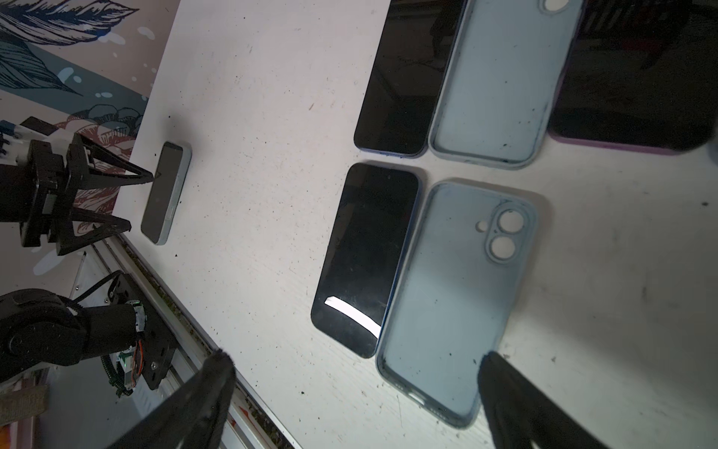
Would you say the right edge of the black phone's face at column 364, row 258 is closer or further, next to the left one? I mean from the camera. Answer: Closer.
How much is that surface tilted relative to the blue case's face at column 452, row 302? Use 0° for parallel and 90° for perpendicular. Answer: 1 degree.
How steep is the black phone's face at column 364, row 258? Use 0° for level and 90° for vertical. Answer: 1 degree.
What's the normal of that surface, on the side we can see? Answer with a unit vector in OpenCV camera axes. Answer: x=-0.49, y=-0.11, z=-0.87
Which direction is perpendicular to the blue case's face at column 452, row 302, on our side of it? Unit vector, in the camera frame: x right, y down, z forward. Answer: x=-0.47, y=-0.13, z=-0.87
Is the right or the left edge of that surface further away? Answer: Left.
